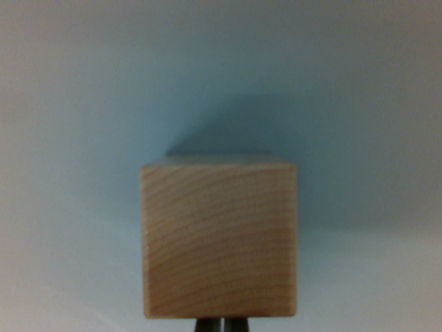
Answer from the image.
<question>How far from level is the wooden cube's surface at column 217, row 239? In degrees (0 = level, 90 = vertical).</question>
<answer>1°.</answer>
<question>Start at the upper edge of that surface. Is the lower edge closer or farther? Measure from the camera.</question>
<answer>Farther.</answer>
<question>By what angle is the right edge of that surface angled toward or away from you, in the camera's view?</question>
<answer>1° toward me.</answer>
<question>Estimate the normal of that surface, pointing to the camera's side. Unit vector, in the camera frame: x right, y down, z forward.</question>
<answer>(-0.01, 0.09, -1.00)</answer>
